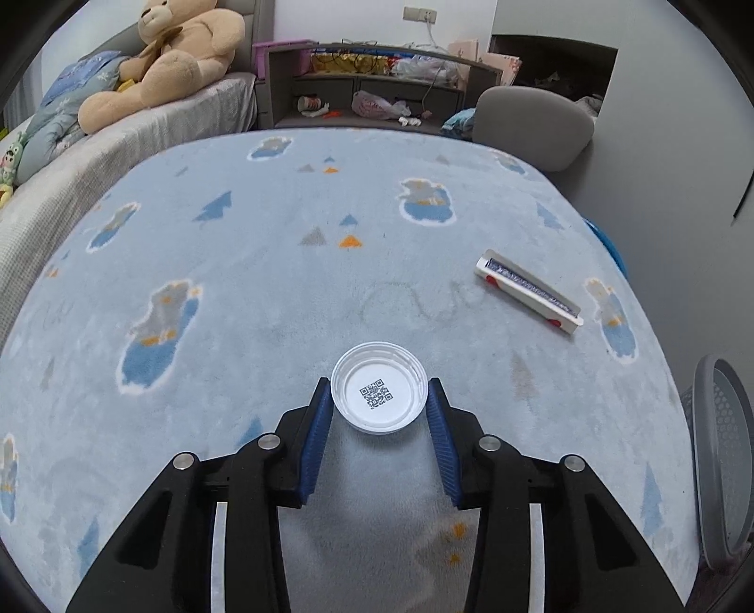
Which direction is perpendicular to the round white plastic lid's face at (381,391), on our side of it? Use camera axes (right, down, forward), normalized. [0.02, -0.53, -0.85]
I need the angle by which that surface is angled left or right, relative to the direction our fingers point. right by 1 degree
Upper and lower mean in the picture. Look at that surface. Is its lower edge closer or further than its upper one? closer
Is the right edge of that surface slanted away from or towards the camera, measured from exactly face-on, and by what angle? away from the camera by 2 degrees
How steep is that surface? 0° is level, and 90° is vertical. 8 degrees
